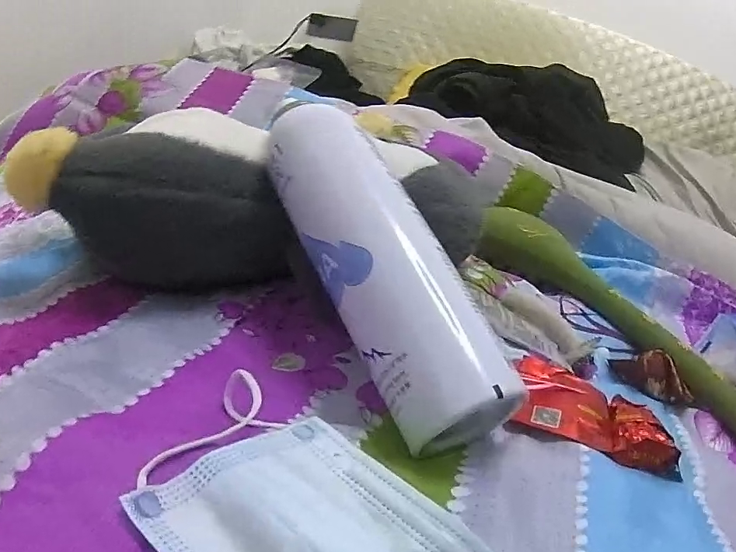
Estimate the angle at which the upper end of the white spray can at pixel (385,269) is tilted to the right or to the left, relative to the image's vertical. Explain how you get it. Ends: upper (292,104); lower (474,440)
Result: 28 degrees to the left
